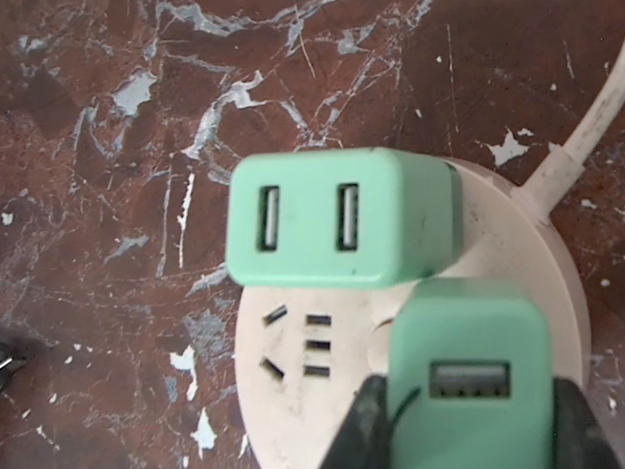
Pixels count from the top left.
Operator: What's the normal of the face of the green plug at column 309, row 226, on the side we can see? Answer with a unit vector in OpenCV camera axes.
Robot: x=-0.50, y=0.04, z=-0.87
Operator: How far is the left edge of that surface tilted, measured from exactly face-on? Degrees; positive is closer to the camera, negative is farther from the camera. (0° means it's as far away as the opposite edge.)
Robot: -30
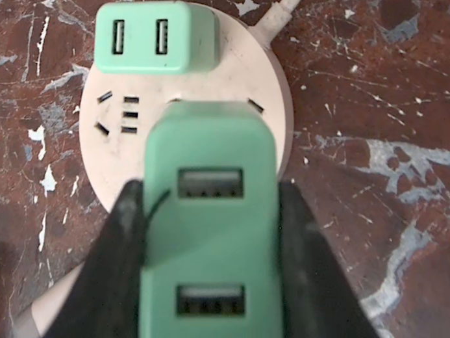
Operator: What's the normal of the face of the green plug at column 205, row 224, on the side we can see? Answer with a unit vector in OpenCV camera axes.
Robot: x=0.03, y=0.20, z=-0.98
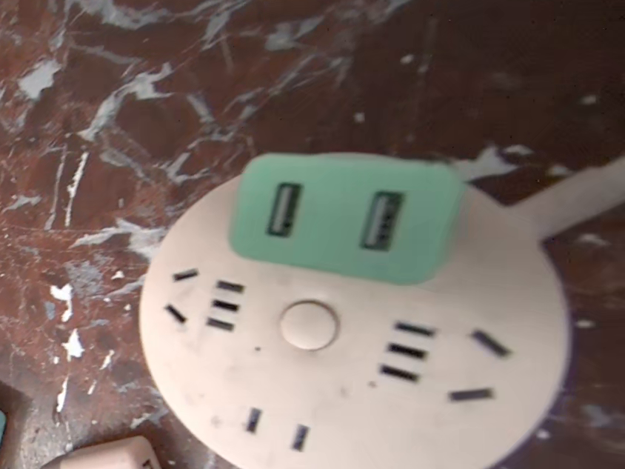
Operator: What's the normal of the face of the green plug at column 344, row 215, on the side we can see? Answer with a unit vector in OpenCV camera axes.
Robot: x=-0.08, y=0.01, z=-1.00
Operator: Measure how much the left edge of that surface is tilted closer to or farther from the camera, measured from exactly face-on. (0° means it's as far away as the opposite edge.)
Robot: 2 degrees farther from the camera
